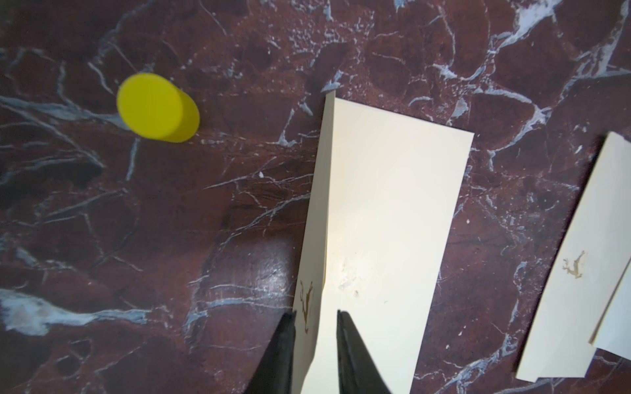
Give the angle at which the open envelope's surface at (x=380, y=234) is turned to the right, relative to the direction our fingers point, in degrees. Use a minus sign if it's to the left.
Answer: 13
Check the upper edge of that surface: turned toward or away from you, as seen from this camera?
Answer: toward
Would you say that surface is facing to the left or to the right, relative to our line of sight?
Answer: right
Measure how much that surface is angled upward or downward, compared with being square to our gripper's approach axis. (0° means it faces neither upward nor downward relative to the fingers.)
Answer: up by 17°
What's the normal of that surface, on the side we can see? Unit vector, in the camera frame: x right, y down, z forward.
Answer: (0.23, 0.17, -0.96)
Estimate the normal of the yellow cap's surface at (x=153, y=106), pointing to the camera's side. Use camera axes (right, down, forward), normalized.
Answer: (0.21, 0.17, -0.96)
